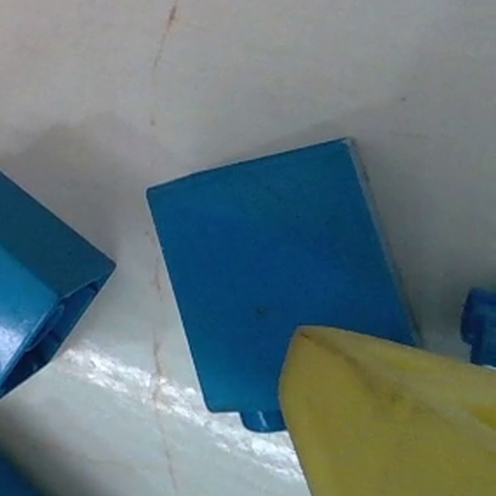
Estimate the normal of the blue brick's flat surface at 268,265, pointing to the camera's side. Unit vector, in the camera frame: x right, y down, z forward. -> (-0.16, 0.18, -0.97)
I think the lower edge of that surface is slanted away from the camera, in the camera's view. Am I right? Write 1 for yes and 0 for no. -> 1
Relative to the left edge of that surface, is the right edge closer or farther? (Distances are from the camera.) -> closer
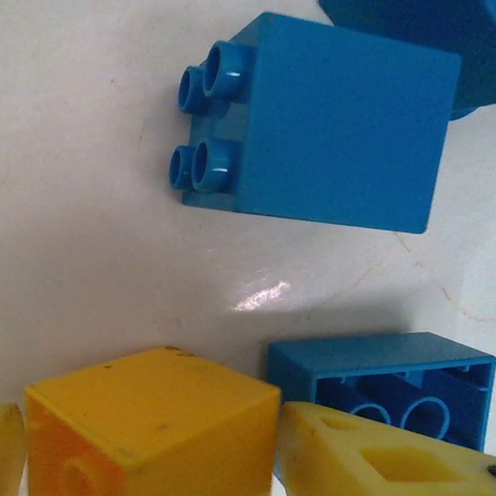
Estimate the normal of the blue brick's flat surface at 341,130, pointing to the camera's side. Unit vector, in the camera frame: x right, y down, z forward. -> (0.42, 0.14, -0.90)
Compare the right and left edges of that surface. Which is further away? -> right
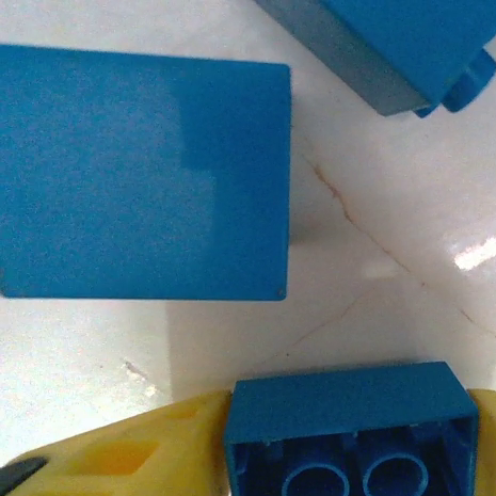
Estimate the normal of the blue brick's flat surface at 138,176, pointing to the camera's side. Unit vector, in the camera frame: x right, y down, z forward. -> (-0.10, 0.26, -0.96)
